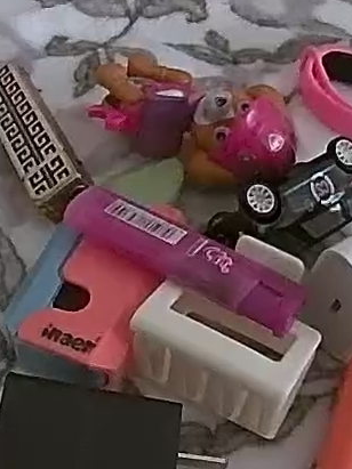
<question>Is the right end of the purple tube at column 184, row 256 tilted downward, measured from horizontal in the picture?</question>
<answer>Yes</answer>
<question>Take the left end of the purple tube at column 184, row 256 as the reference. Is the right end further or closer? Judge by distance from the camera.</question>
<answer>Closer</answer>
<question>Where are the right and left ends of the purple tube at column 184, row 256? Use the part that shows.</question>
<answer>column 297, row 315 and column 70, row 200</answer>
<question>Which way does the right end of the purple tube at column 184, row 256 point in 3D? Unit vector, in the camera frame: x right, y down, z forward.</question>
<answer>x=0.85, y=0.41, z=-0.34</answer>
